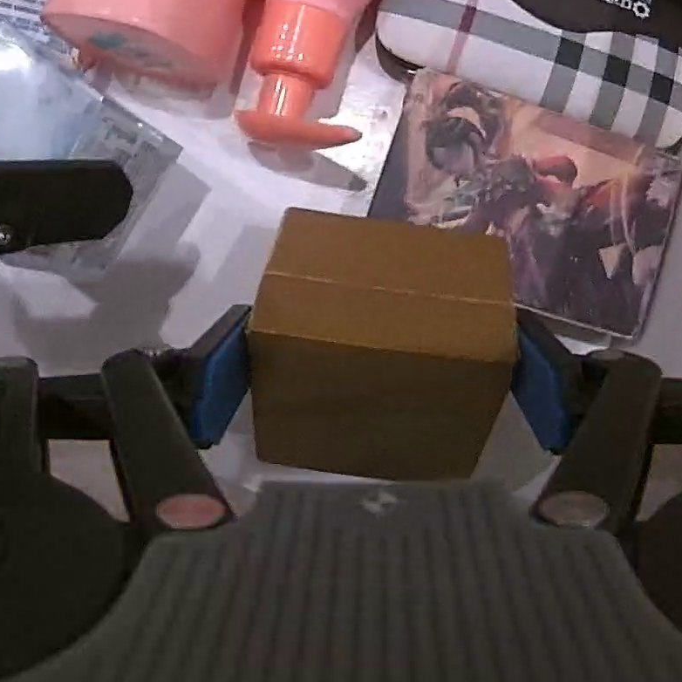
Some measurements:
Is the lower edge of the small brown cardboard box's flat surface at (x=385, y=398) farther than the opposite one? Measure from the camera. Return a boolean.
True
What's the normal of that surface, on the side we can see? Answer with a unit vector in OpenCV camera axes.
x=-0.14, y=0.69, z=-0.71
